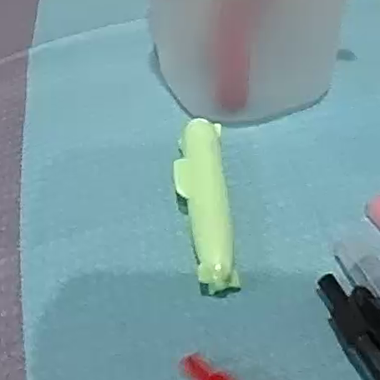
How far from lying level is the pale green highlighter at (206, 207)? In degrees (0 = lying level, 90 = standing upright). 2 degrees
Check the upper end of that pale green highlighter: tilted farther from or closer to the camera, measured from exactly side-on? Farther from the camera
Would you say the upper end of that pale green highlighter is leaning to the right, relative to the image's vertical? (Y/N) N
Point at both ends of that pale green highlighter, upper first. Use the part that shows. (193, 118) and (221, 296)
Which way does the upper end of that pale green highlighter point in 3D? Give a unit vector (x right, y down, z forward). x=-0.11, y=-0.76, z=0.64
